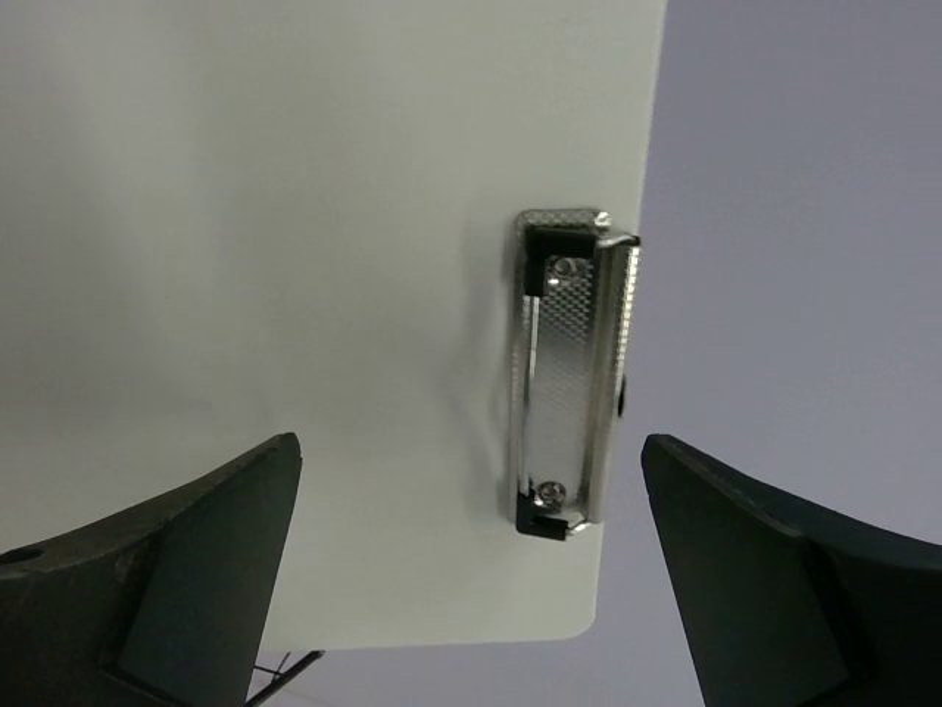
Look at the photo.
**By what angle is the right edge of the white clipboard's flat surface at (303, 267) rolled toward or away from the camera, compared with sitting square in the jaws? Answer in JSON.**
{"direction": "away", "degrees": 3}

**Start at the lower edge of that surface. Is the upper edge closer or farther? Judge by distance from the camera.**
closer

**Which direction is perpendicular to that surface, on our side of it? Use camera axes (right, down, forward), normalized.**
[0.06, 0.51, -0.86]

